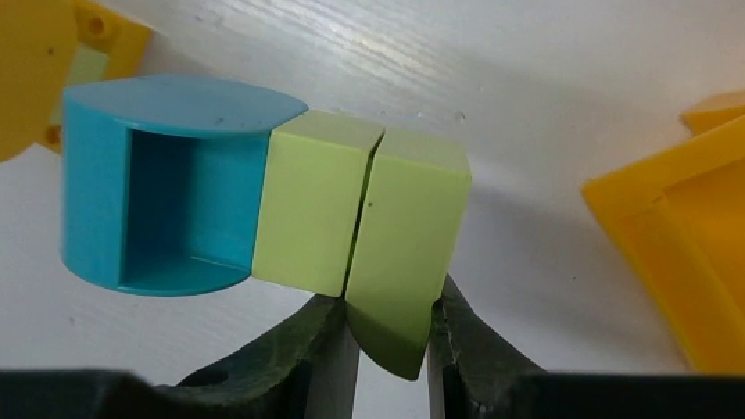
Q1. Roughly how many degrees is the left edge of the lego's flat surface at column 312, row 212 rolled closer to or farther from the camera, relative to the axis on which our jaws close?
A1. 2° closer

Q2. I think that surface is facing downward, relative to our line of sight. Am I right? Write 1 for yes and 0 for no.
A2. 1

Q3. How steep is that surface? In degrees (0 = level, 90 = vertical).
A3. 12°

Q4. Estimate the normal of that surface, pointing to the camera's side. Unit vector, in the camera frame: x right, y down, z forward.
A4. x=-0.05, y=0.29, z=-0.96

